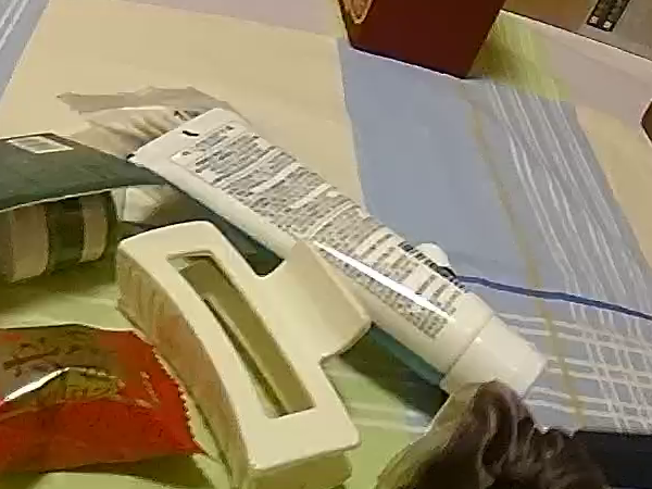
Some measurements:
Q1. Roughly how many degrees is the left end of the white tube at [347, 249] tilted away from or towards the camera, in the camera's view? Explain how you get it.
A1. Ends: left [161, 114]; right [524, 394]
Axis, right to left (right, down, forward): [-0.75, -0.58, 0.31]
Result: 18° away from the camera.

